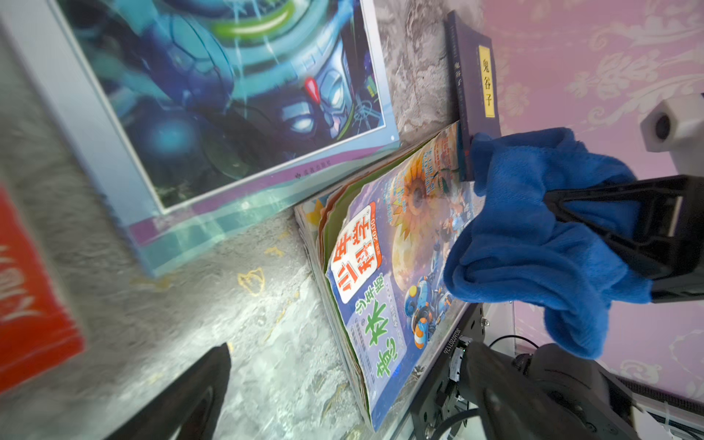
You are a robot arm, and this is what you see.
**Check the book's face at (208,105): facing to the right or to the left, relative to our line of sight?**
to the right

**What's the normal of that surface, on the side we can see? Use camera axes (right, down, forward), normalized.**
[0.72, 0.02, -0.70]

